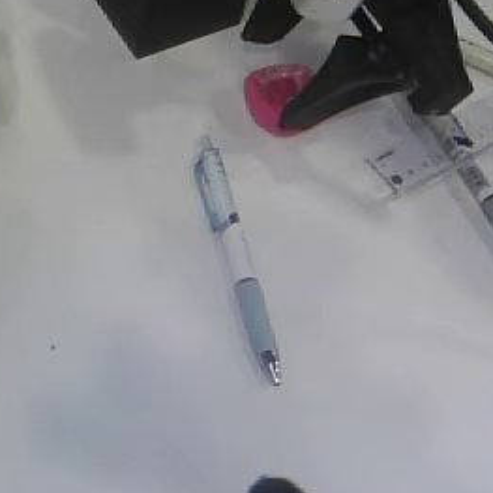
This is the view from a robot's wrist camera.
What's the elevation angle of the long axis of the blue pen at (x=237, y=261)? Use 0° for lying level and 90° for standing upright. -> 1°
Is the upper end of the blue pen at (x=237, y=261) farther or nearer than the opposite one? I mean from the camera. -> farther
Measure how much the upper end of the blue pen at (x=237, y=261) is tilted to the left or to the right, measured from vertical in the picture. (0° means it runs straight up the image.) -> left by 18°
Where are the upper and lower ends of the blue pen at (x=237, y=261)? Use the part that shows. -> (x=197, y=138) and (x=277, y=385)
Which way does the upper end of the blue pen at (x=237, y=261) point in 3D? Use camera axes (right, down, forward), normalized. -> (-0.27, -0.82, 0.50)
